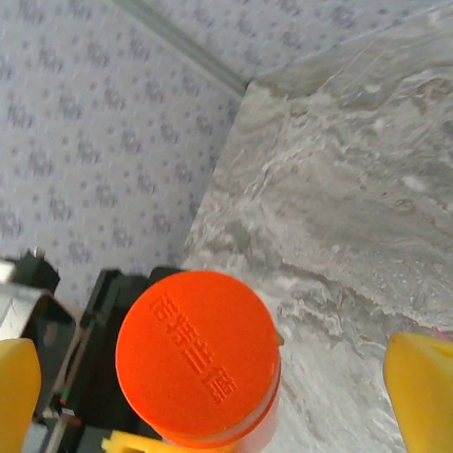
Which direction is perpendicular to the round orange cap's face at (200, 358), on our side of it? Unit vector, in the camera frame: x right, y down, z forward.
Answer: x=-0.03, y=-0.45, z=-0.89
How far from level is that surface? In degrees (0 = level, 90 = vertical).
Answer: 48°
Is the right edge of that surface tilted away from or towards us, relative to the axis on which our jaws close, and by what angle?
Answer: towards by 3°
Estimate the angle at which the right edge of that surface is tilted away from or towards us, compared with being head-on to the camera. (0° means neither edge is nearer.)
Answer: towards by 5°
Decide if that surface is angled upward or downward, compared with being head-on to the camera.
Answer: up
